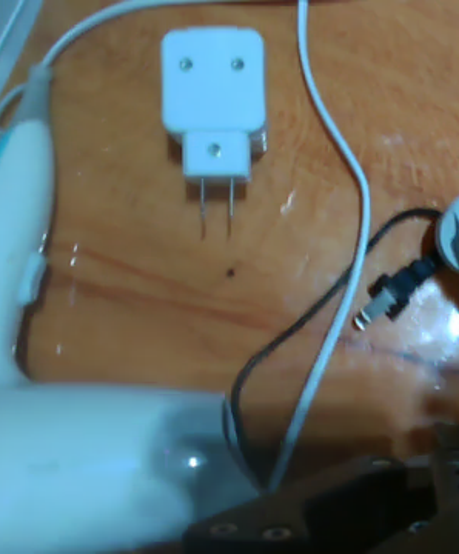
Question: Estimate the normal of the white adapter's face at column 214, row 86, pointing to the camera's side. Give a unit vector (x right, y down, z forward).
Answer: [-0.13, -0.09, -0.99]

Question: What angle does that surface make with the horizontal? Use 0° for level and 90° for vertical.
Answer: 3 degrees

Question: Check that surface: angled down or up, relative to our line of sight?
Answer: up

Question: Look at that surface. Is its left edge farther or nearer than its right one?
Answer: farther

